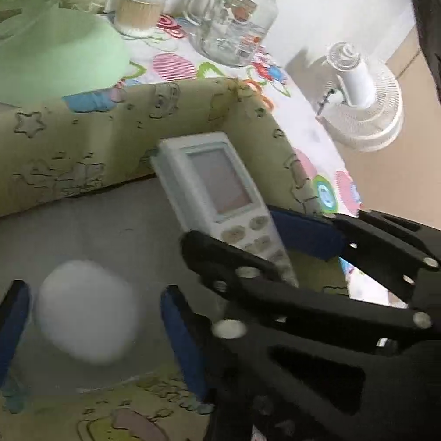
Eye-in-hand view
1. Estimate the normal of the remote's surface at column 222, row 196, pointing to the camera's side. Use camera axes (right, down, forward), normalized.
x=0.53, y=-0.37, z=-0.76
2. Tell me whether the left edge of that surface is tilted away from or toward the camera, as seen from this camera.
toward the camera
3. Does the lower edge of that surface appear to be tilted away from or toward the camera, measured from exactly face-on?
toward the camera
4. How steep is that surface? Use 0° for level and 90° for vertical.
5 degrees
